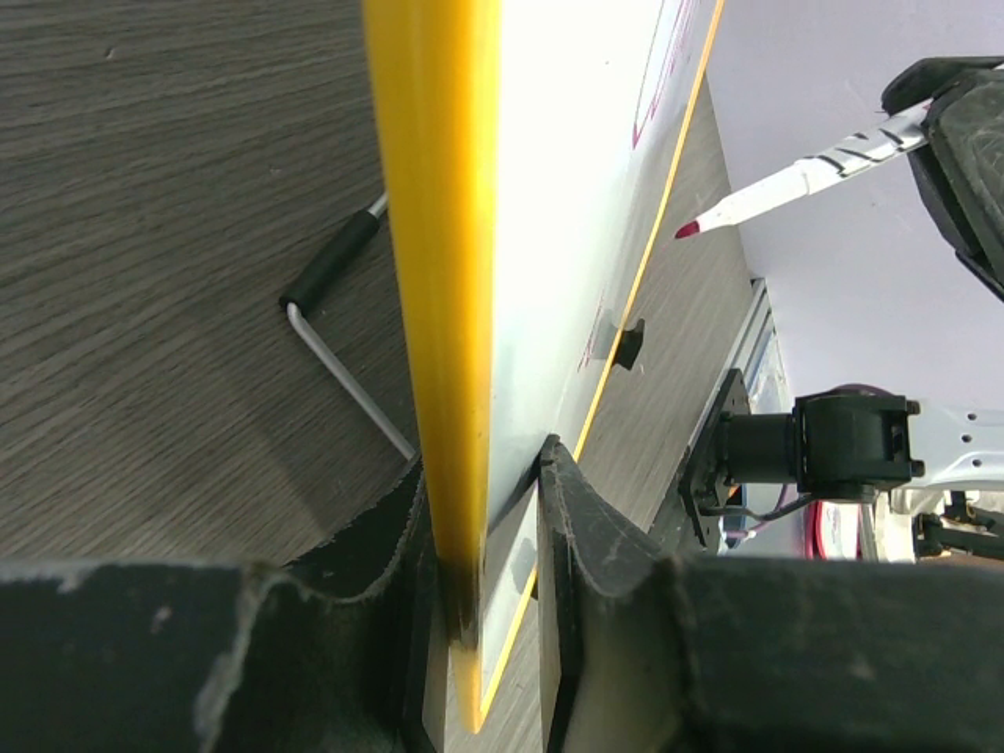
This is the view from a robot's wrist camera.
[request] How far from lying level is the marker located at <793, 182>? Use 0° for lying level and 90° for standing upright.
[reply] 66°
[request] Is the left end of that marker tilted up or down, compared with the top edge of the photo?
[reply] down
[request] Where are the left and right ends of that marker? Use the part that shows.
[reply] <674, 235> and <938, 118>
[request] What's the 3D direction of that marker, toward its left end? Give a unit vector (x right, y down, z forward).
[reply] (-0.88, 0.36, 0.30)
